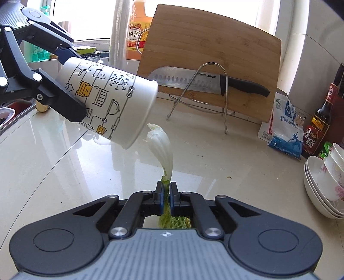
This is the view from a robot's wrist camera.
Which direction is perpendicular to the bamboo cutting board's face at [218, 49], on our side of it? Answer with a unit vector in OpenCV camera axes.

(-0.08, 0.20, -0.98)

